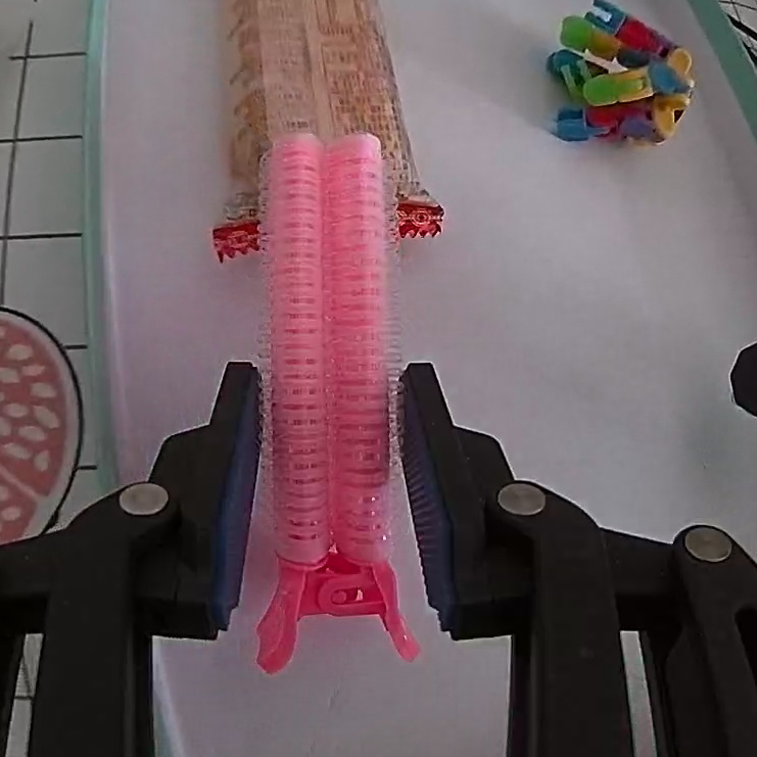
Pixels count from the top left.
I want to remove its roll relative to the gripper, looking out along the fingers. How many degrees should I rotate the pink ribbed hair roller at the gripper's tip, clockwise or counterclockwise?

Turn it clockwise by 2°.

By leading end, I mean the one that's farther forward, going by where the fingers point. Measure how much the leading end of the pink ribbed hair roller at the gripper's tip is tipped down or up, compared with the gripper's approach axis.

Up by 62°.

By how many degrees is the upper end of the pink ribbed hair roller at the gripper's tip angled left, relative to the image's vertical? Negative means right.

1

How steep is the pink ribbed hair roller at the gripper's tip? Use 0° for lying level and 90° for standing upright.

11°.

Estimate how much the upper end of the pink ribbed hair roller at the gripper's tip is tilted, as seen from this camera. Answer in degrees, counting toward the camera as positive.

5

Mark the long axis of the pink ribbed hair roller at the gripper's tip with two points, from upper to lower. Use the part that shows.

(321,135) and (333,672)

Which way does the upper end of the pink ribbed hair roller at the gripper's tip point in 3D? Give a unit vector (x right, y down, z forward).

x=-0.03, y=-1.00, z=-0.04

